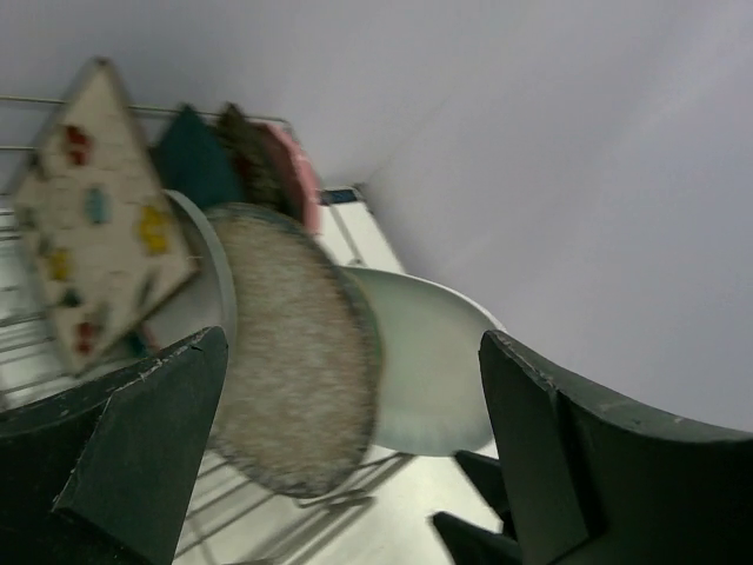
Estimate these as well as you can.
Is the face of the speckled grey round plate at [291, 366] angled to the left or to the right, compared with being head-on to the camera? left
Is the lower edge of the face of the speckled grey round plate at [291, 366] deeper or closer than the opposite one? deeper
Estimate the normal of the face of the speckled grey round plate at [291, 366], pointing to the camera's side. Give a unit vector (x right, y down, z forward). x=-0.53, y=0.20, z=-0.82
